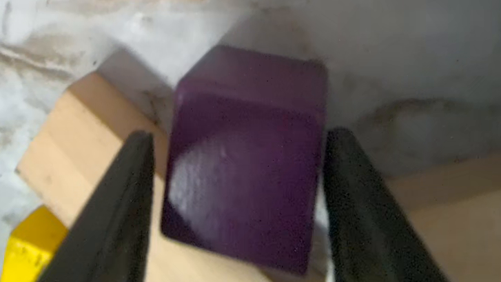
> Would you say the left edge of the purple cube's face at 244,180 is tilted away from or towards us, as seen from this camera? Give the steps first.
Normal (right, down, forward): (-0.12, 0.31, -0.94)
Result: Away from us
